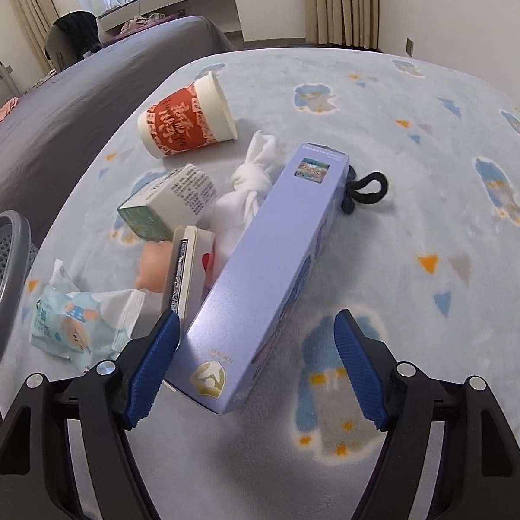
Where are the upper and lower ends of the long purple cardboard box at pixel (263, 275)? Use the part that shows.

(330, 146) and (193, 402)

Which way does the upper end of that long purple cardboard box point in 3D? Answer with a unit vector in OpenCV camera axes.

(0.45, -0.82, 0.35)

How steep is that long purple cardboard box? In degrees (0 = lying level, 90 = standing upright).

2°

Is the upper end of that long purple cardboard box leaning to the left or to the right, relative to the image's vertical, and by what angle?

28° right

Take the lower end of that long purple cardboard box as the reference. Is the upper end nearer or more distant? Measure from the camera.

More distant

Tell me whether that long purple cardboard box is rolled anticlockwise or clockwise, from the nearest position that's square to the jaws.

Clockwise

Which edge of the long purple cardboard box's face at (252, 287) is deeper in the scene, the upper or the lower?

Upper

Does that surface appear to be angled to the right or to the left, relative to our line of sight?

Left

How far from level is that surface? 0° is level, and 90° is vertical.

2°

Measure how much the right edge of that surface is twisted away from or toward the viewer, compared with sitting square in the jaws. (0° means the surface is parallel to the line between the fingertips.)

9° toward

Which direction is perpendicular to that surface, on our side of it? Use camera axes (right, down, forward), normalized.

(-0.14, -0.45, -0.88)

